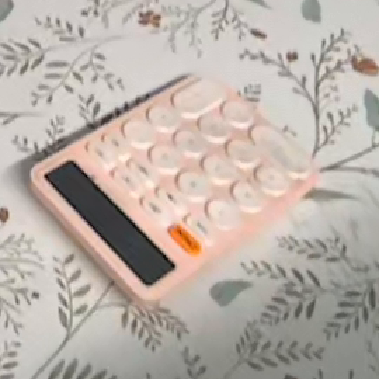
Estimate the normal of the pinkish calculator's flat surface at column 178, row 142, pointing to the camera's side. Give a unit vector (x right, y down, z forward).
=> (0.29, -0.63, -0.72)
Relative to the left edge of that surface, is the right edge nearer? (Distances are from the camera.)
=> no
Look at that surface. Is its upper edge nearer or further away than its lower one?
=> further away
